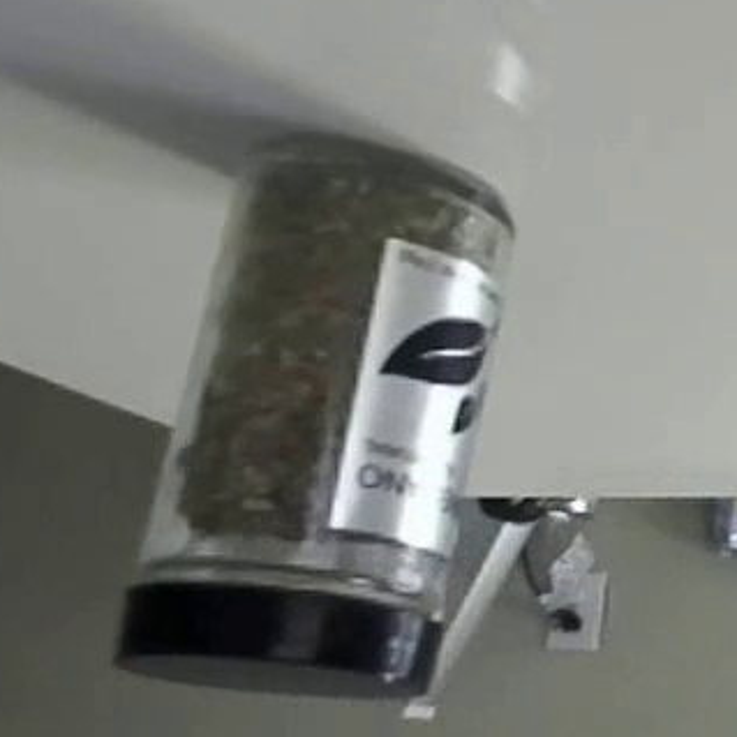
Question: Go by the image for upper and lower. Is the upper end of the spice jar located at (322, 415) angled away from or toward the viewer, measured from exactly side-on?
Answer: Away

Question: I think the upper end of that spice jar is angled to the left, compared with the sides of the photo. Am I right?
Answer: No

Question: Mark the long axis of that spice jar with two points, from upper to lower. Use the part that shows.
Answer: (366, 143) and (278, 691)

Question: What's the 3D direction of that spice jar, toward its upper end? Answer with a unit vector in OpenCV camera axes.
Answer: (0.14, -0.96, 0.24)

